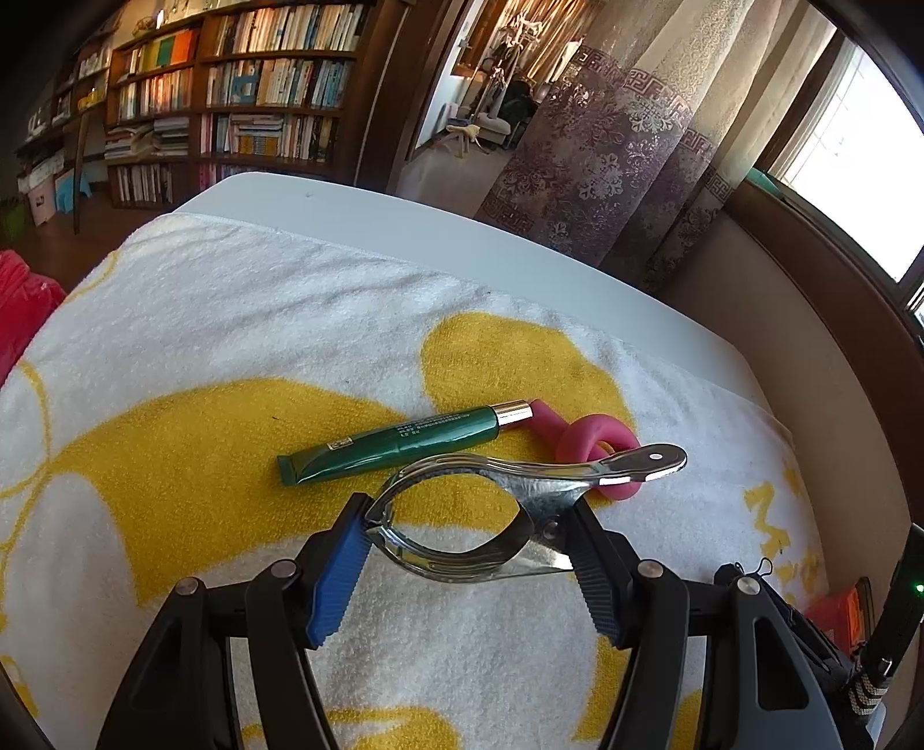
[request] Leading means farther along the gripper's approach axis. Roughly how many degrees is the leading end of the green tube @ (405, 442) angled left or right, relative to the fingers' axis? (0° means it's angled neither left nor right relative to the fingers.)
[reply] right by 57 degrees
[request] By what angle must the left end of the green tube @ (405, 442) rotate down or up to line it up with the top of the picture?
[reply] turn it up by 15 degrees
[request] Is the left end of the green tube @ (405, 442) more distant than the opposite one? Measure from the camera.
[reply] no
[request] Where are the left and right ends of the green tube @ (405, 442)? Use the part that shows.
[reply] (280, 474) and (530, 409)
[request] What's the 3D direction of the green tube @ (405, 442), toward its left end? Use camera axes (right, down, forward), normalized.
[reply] (-0.84, 0.15, -0.52)
